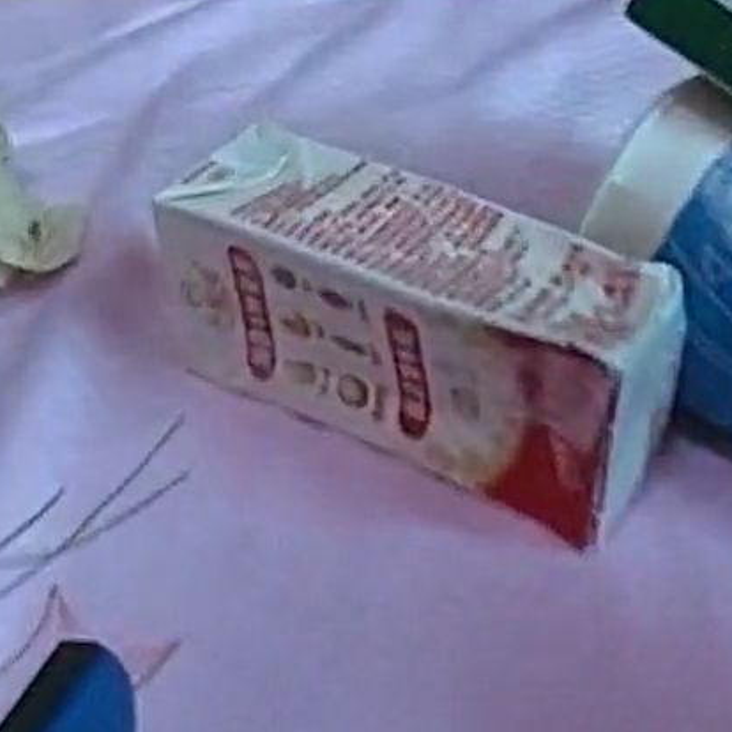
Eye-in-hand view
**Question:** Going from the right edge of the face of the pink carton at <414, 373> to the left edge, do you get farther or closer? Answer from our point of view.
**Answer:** Farther.

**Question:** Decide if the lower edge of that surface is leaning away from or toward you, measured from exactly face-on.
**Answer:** Away from me.

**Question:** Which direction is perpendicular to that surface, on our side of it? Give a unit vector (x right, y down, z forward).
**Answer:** x=-0.54, y=0.56, z=-0.63

